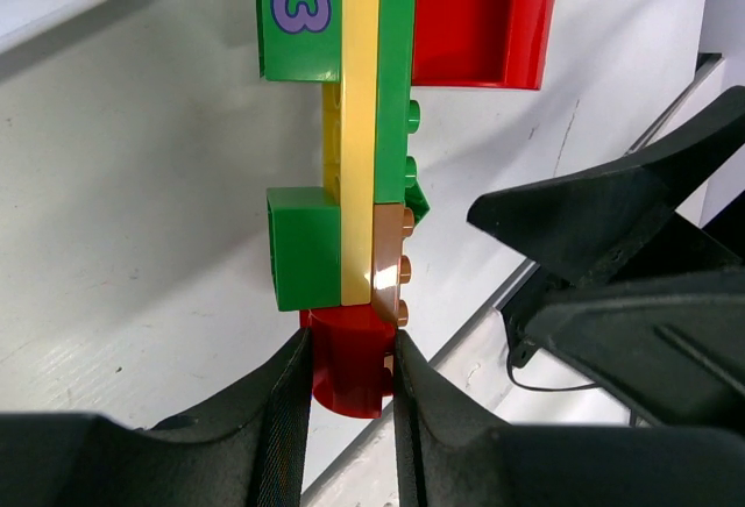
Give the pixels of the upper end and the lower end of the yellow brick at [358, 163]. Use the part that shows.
[358, 0] and [357, 305]
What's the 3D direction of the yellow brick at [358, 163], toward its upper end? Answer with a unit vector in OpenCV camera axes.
(0.01, -0.94, -0.34)
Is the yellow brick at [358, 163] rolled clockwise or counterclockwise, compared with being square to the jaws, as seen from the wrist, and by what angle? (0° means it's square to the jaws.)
0 degrees
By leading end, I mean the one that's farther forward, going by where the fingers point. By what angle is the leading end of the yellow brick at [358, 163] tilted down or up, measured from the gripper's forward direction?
63 degrees up
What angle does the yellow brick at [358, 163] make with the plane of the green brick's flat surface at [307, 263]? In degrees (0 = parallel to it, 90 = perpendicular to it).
4 degrees
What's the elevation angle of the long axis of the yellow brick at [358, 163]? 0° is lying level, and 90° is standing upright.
1 degree
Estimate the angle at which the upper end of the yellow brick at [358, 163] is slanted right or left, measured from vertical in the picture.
0 degrees
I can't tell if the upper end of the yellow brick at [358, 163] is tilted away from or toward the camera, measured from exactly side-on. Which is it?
Toward
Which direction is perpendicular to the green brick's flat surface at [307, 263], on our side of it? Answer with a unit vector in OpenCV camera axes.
(0.15, 0.28, -0.95)
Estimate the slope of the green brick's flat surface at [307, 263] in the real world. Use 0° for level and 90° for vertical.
32 degrees
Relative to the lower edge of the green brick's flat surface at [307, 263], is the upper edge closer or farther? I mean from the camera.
Closer
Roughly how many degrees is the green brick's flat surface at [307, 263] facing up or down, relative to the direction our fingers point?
31 degrees up
